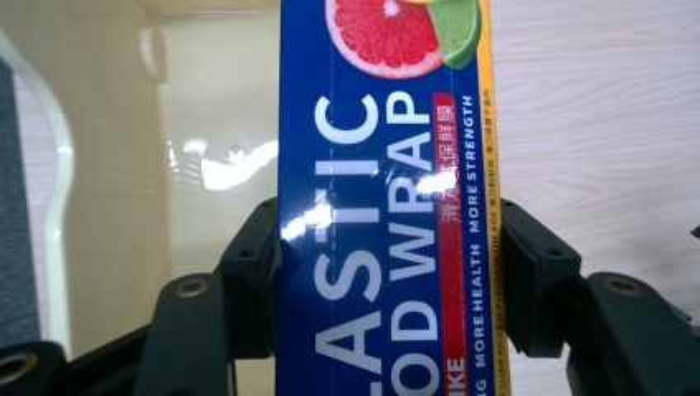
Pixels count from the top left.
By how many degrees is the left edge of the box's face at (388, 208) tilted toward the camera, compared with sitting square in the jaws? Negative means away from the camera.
2
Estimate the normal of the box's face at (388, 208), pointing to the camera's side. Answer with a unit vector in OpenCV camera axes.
[0.03, -0.14, -0.99]
